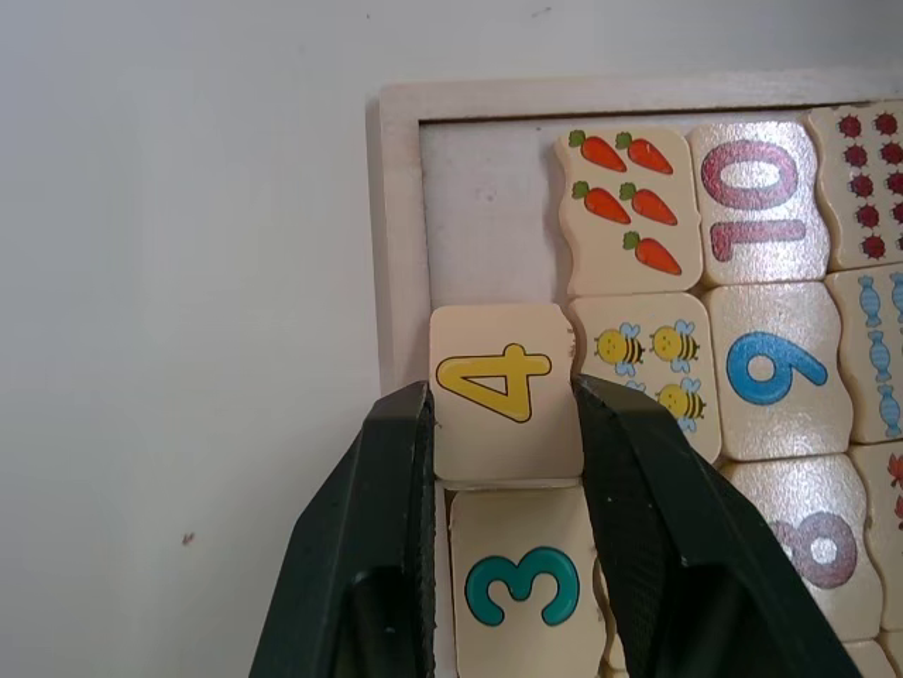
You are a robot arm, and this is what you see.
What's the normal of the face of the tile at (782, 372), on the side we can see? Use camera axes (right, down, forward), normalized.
x=0.06, y=-0.11, z=-0.99
